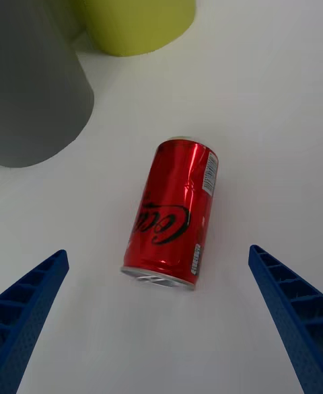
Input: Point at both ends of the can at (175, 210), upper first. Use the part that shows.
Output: (191, 138) and (158, 285)
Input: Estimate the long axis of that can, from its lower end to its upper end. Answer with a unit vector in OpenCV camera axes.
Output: (0.23, -0.90, 0.37)
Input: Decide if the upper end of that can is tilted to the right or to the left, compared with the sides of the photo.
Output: To the right
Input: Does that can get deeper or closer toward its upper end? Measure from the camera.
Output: Deeper
